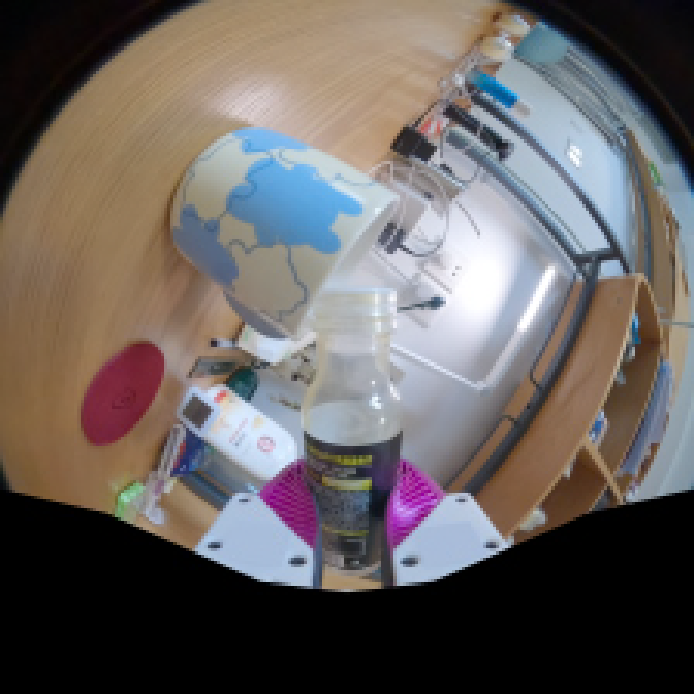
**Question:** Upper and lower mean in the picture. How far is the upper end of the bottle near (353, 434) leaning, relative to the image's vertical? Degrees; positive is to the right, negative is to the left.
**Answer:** 0

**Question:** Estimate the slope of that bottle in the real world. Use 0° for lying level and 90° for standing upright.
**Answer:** 36 degrees.

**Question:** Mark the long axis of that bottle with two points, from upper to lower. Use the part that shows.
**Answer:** (352, 289) and (352, 574)

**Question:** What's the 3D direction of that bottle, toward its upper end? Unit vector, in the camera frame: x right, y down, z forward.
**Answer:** [-0.01, -1.00, -0.07]

